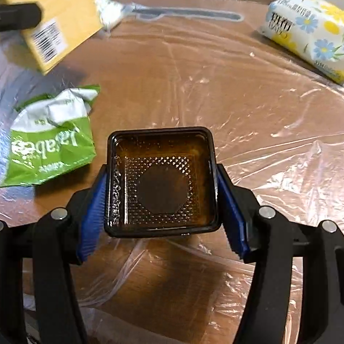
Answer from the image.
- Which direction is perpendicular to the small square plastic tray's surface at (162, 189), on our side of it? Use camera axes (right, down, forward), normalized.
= (-0.01, -0.29, -0.96)
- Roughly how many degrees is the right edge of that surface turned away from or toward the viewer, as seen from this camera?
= toward the viewer by 3 degrees
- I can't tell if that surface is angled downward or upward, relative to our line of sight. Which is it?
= upward
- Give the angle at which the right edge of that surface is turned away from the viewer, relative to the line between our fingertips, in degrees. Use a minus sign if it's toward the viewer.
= -3
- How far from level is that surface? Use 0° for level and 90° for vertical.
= 7 degrees
